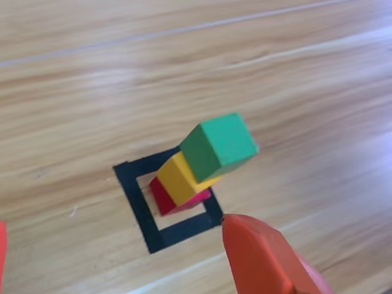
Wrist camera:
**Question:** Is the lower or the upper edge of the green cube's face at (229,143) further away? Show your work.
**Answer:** Normal (right, down, forward): x=0.47, y=-0.41, z=-0.78
Result: Upper.

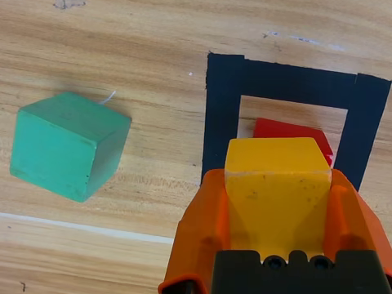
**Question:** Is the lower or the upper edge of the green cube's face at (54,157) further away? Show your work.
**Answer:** Normal (right, down, forward): x=-0.22, y=0.35, z=-0.91
Result: Lower.

